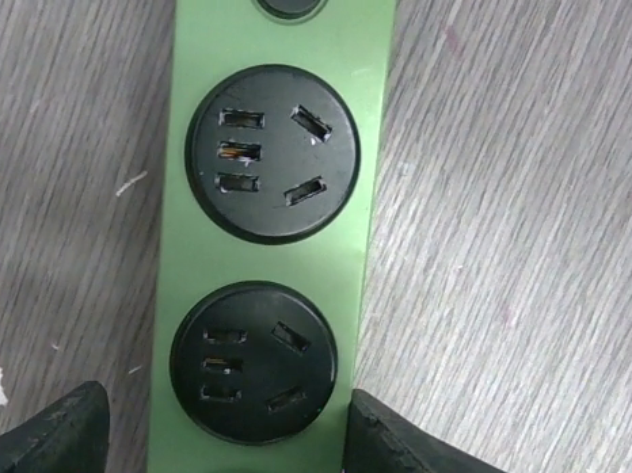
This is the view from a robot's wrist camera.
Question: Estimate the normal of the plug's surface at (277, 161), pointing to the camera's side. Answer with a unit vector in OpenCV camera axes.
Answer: x=0.18, y=0.01, z=-0.98

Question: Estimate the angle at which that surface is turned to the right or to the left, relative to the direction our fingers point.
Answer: 3 degrees right

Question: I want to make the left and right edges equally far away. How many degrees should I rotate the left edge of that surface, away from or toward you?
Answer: Turn it 7 degrees away from me

